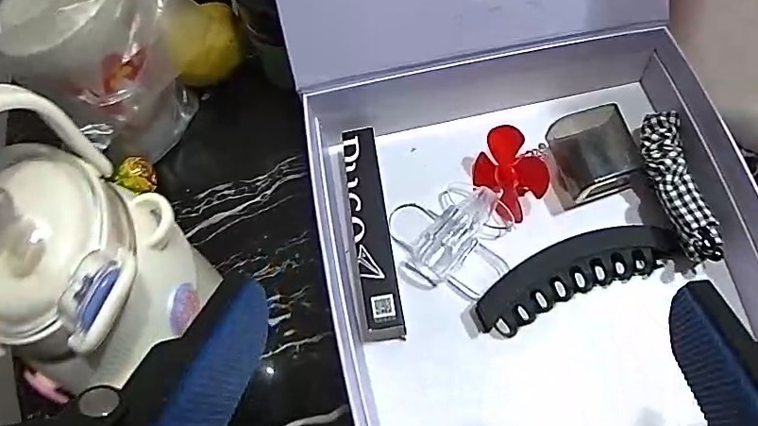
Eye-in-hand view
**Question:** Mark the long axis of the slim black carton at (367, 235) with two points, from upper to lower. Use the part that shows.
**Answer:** (354, 128) and (383, 342)

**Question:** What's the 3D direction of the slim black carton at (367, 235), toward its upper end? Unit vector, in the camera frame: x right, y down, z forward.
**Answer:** (-0.12, -0.90, 0.42)

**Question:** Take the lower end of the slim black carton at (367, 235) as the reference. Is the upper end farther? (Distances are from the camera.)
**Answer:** yes

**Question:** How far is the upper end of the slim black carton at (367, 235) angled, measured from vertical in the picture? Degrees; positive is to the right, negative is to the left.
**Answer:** -8

